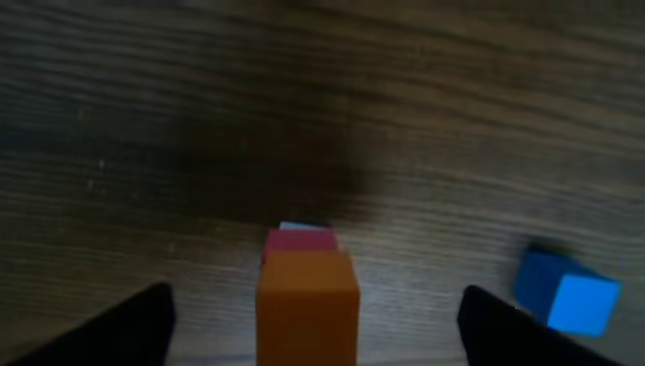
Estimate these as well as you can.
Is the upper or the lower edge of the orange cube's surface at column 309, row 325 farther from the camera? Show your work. Normal (right, down, forward): [0.04, 0.09, -1.00]
Result: lower
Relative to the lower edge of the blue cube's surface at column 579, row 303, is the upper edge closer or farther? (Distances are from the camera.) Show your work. Normal (right, down, forward): [0.02, 0.15, -0.99]
Result: closer
